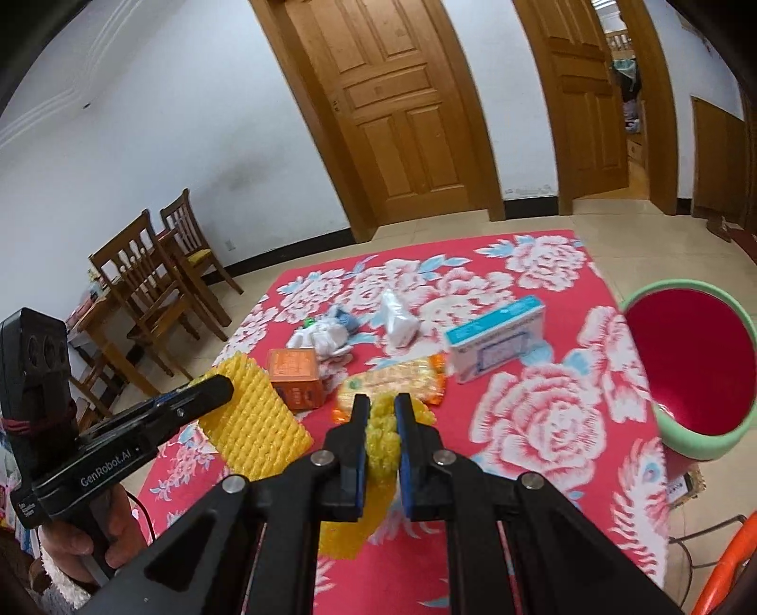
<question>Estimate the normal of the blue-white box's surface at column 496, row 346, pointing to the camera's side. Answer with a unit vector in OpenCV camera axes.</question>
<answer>(0.19, 0.52, -0.83)</answer>
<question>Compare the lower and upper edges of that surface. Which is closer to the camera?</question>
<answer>the upper edge</answer>
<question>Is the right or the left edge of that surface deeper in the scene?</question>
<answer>the right edge</answer>
